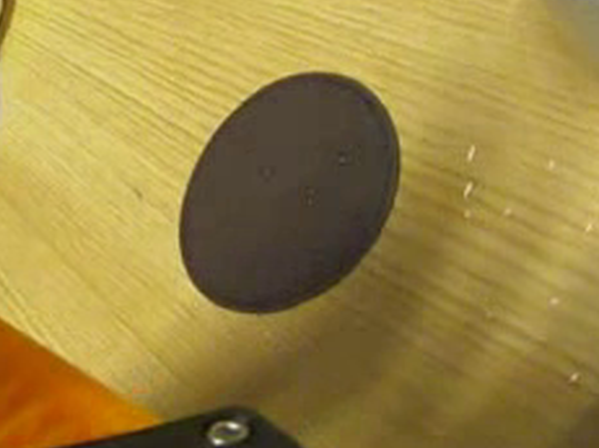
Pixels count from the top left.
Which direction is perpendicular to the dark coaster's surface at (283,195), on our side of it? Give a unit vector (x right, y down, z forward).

x=-0.53, y=-0.17, z=-0.83

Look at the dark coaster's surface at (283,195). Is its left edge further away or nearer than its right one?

Further away

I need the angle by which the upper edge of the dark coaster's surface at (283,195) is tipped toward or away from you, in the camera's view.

14° away

